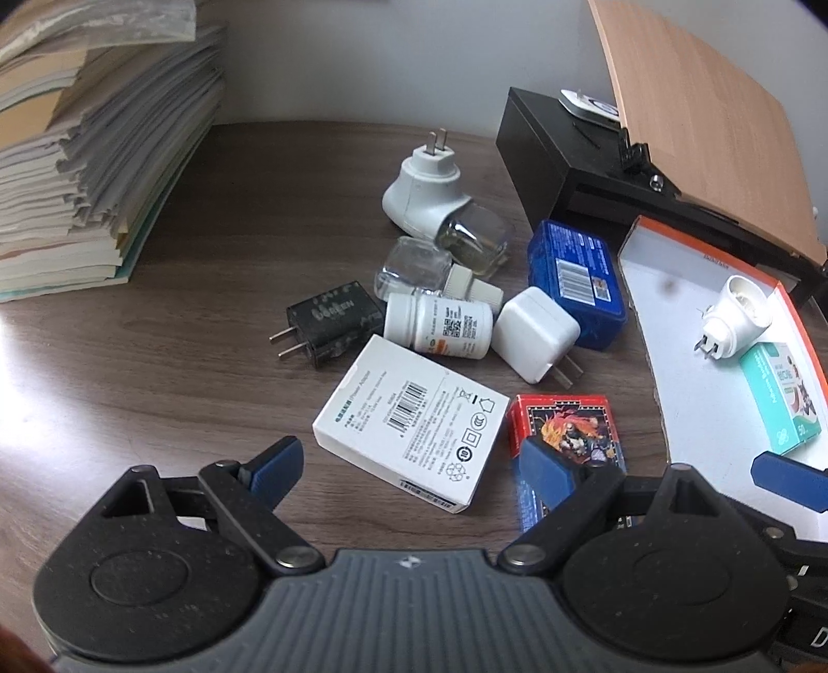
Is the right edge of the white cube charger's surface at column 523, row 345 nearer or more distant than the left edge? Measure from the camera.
Nearer
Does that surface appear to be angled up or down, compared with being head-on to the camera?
Down
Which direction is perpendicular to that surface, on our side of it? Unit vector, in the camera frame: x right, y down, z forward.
(-0.73, 0.45, -0.52)
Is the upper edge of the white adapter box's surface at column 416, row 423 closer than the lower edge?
Nope
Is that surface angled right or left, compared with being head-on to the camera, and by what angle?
Right by 8 degrees
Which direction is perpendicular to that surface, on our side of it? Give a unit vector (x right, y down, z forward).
(0.12, -0.58, -0.81)
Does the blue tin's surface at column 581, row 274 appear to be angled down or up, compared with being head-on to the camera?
Up
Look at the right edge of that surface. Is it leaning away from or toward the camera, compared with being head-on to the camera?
Away
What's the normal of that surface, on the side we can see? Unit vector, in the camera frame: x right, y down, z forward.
(0.13, -0.56, -0.81)
